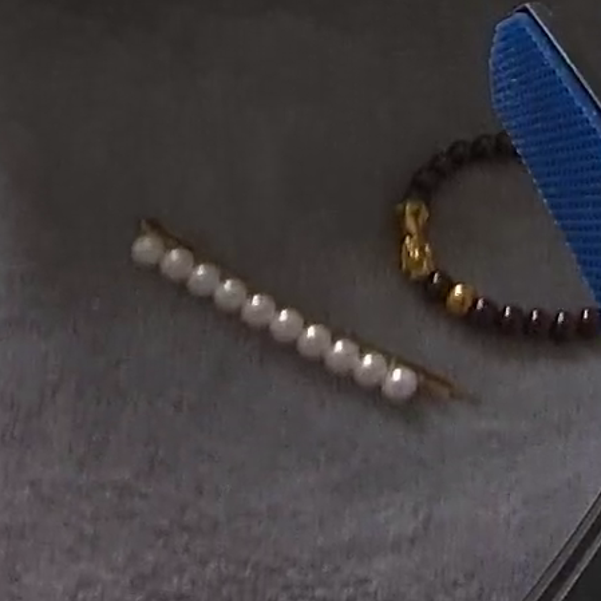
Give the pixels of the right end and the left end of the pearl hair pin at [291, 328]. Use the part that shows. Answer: [456, 408] and [131, 234]
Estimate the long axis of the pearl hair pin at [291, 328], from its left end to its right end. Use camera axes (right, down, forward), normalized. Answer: [0.86, 0.51, -0.05]
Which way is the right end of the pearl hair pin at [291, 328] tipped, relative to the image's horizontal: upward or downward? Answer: Down
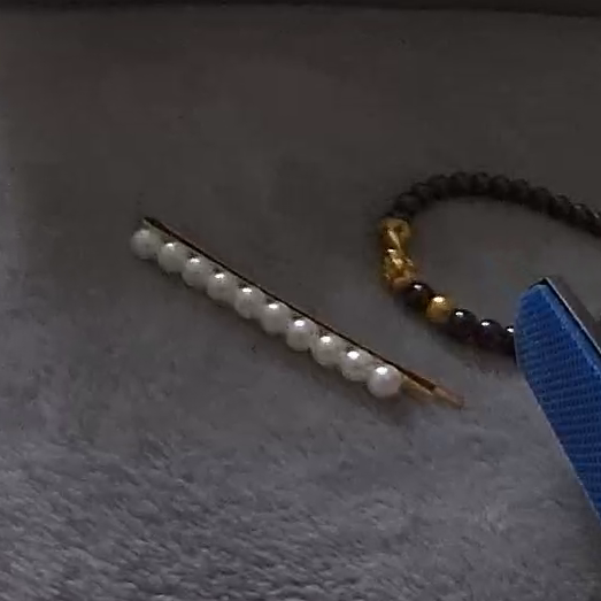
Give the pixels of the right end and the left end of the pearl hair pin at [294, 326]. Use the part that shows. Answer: [456, 415] and [135, 230]
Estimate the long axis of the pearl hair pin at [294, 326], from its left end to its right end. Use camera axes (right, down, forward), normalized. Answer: [0.86, 0.50, -0.11]
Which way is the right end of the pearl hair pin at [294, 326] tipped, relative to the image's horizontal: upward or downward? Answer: Down
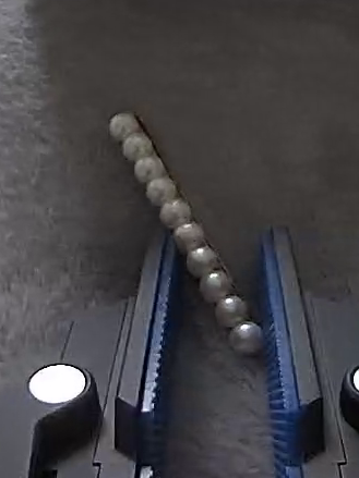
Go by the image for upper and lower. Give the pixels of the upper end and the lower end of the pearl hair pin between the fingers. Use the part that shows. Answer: [118, 113] and [257, 352]
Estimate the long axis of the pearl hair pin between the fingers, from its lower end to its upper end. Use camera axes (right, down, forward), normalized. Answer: [-0.44, -0.78, 0.45]
